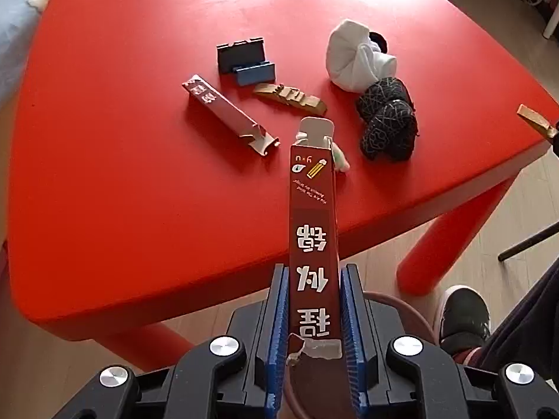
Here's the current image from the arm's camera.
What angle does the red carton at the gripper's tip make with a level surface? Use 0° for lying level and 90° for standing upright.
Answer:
4 degrees.
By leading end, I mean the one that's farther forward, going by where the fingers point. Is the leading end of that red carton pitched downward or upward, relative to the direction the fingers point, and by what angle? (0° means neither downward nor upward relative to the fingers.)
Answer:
Up by 44 degrees.
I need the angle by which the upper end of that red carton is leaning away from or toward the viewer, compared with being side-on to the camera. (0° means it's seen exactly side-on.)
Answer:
Away by 27 degrees.
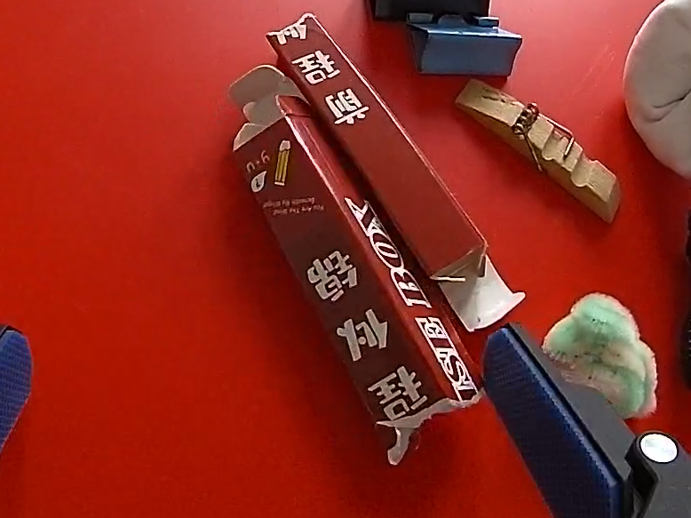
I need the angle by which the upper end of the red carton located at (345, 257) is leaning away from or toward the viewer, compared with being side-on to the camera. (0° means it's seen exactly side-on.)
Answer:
Away by 14 degrees.
